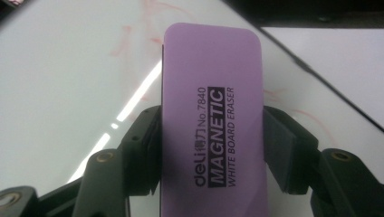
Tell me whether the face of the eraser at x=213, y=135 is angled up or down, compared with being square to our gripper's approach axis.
Up.
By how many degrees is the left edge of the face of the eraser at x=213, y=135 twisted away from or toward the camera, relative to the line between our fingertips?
5° toward.
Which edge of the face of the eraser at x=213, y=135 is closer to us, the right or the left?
Left.
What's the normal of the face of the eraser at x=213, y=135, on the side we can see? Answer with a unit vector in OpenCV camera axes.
(0.09, -0.12, -0.99)
